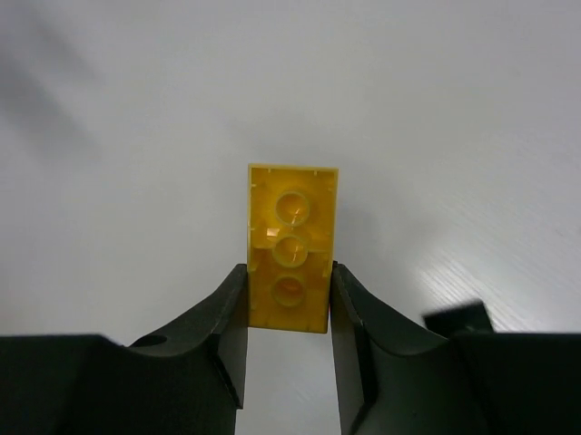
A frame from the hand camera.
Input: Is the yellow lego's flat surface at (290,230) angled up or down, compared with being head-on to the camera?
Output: Down.
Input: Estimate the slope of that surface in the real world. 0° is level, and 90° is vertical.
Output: 14 deg.
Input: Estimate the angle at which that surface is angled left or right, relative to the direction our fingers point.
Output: Left by 12 deg.
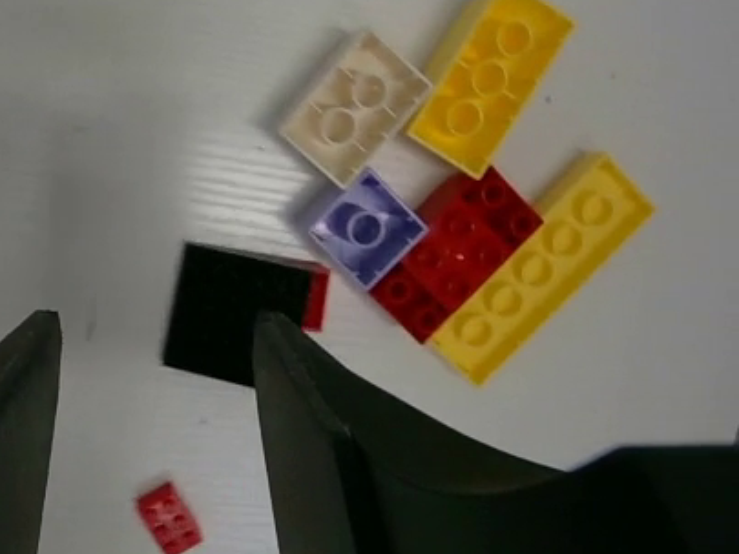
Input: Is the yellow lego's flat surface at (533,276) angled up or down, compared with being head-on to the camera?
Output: Down.
